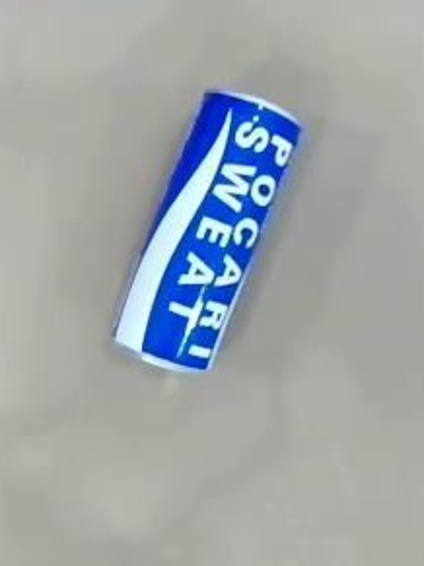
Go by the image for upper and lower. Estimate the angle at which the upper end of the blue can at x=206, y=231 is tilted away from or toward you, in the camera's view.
0 degrees

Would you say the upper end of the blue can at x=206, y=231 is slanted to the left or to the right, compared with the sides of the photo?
right

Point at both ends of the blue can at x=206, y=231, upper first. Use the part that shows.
x=257, y=98 and x=159, y=365

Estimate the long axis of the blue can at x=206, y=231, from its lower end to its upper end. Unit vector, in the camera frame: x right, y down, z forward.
[0.34, -0.94, -0.06]

